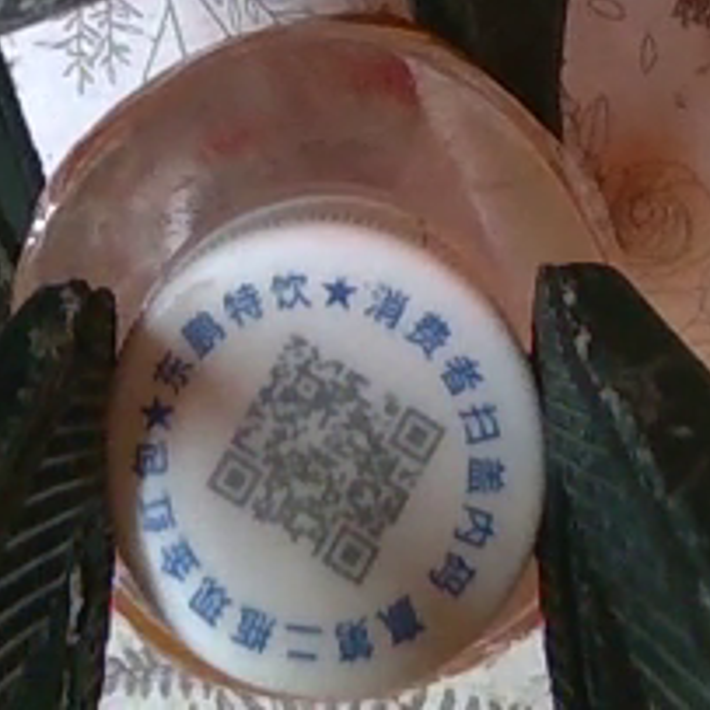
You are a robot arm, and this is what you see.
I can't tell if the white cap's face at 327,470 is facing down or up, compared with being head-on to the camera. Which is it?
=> Down
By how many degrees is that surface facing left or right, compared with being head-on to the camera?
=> Left by 1 deg
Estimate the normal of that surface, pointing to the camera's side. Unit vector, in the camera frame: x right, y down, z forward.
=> x=0.01, y=0.30, z=-0.96
